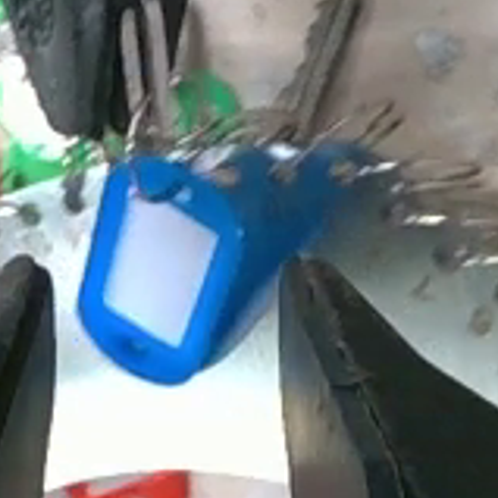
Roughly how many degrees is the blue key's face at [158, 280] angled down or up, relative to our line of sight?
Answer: 44 degrees down
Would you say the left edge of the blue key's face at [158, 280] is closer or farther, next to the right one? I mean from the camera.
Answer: farther
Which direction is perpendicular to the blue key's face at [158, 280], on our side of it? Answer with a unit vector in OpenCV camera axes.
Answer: (-0.24, 0.65, -0.72)
